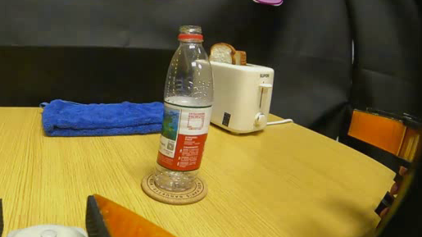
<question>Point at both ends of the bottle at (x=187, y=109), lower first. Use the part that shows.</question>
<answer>(x=172, y=191) and (x=189, y=25)</answer>
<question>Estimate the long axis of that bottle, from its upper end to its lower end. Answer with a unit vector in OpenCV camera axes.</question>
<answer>x=-0.11, y=0.97, z=0.20</answer>
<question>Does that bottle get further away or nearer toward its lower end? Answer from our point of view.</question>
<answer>further away</answer>
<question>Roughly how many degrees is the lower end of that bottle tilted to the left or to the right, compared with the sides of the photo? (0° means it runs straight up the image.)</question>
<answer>to the left by 6 deg</answer>
